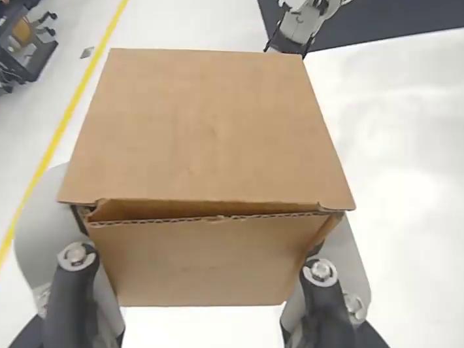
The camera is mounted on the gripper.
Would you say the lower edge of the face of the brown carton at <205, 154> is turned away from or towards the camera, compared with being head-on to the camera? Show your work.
Normal (right, down, forward): x=0.10, y=-0.64, z=-0.76
Result: towards the camera
